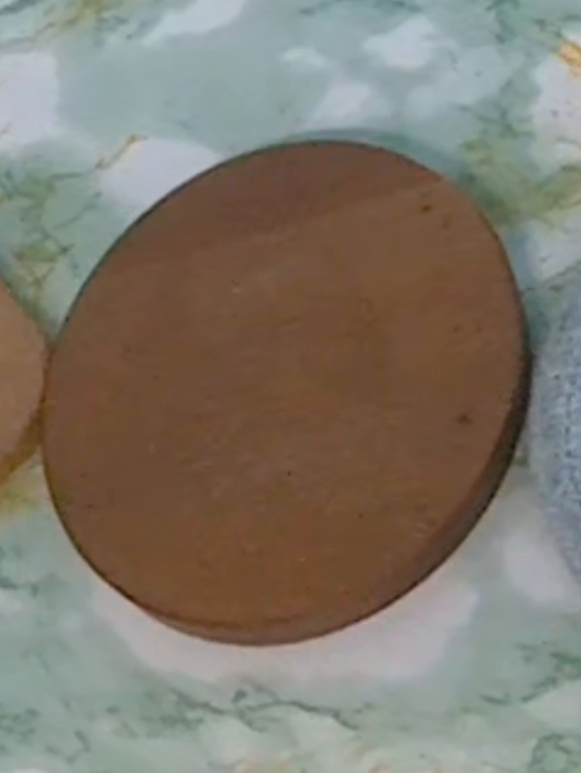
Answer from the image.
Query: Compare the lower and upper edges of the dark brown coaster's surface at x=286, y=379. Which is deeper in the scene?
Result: Upper
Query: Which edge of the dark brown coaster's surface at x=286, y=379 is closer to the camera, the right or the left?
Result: Right
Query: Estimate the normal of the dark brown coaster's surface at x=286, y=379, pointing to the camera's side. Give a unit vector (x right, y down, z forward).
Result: (-0.34, -0.45, -0.83)
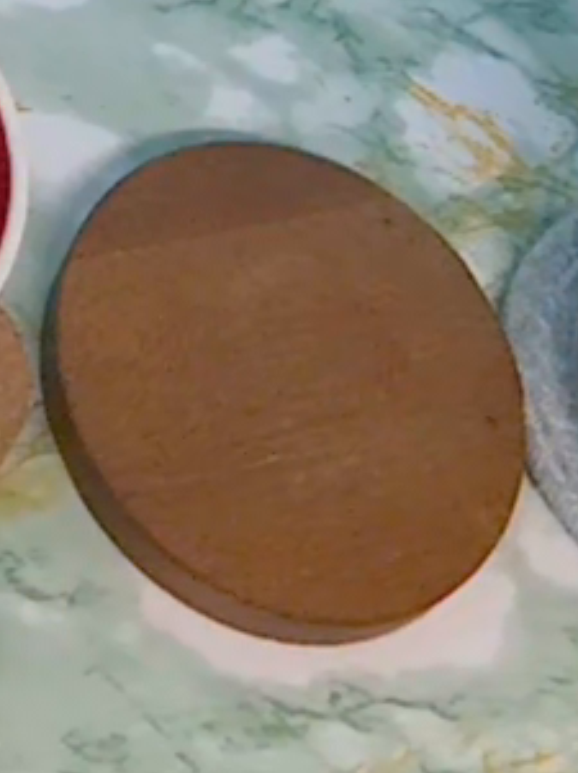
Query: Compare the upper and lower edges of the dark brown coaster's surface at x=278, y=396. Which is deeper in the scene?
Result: Upper
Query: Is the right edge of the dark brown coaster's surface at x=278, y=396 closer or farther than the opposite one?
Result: Farther
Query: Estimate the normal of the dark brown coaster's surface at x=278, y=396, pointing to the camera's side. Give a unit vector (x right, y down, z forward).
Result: (0.39, -0.45, -0.80)
